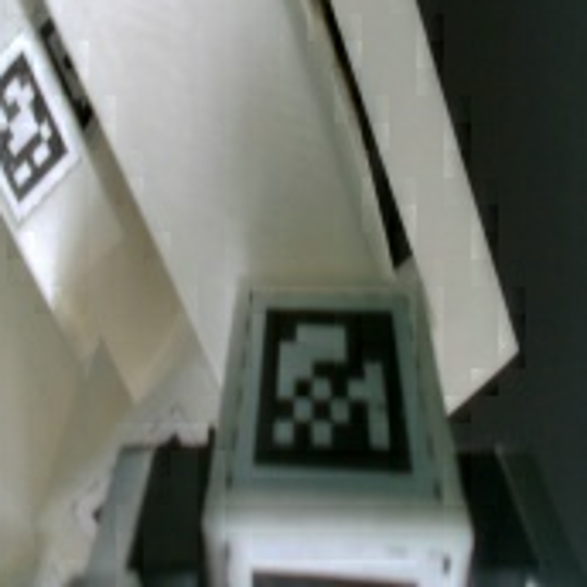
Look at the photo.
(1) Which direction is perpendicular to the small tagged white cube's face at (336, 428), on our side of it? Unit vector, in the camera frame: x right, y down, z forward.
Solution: (0.02, -0.81, -0.59)
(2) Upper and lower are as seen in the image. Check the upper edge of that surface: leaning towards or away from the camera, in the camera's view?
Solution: away
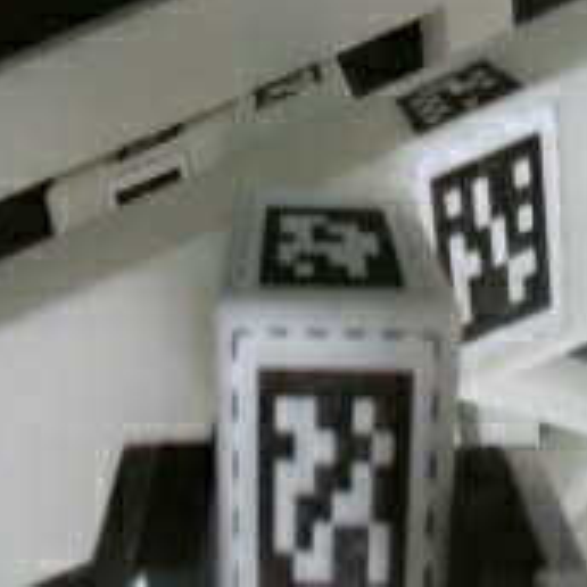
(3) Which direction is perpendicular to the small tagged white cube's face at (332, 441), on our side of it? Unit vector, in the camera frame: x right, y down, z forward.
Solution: (0.05, 0.37, -0.93)
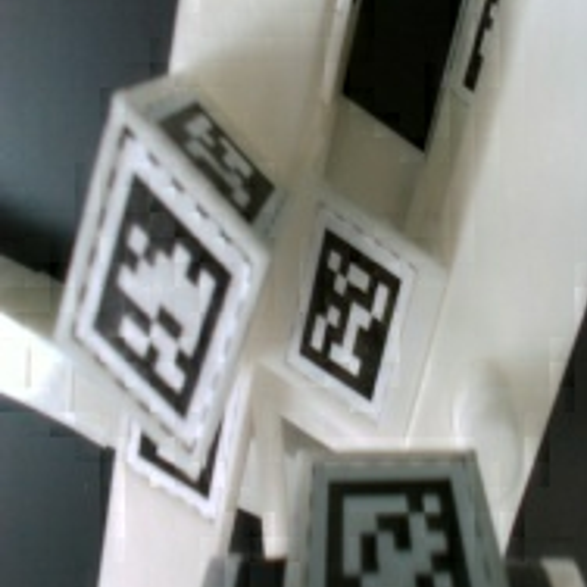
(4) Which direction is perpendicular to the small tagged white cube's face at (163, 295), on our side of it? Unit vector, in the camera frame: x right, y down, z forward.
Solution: (-0.18, 0.29, -0.94)
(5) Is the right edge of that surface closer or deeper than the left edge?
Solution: closer
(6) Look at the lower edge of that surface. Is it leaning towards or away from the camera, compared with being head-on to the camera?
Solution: away
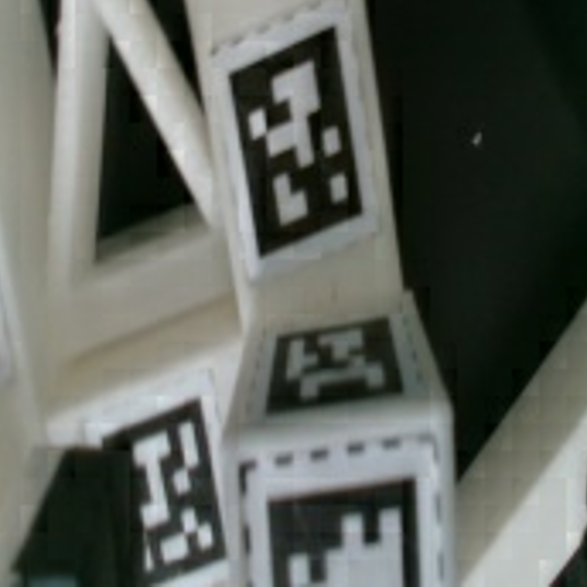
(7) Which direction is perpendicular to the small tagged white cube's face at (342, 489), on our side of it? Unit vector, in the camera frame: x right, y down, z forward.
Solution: (-0.08, 0.26, -0.96)
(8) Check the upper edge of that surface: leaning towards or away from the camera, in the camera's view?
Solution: towards
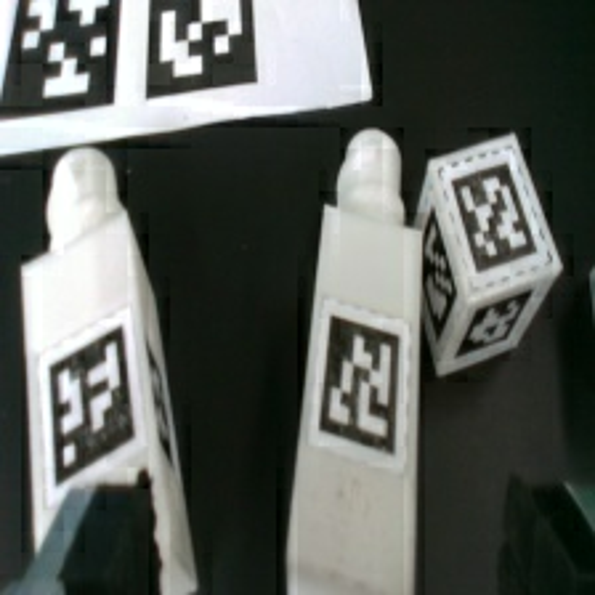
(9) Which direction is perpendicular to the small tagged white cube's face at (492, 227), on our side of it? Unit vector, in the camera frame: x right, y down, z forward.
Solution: (0.02, -0.48, -0.88)
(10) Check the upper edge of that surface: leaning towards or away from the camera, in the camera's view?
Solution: away
